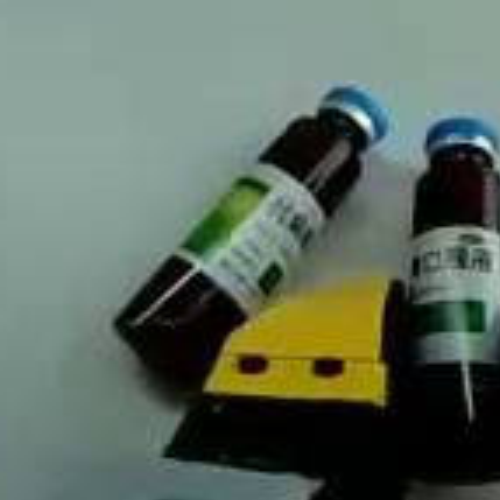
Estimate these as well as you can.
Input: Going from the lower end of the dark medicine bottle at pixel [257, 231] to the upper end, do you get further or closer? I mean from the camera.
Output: further
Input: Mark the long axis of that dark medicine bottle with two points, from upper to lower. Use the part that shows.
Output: [371, 98] and [143, 363]
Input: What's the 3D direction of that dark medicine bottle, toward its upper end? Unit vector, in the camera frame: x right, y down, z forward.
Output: x=0.62, y=-0.73, z=0.29
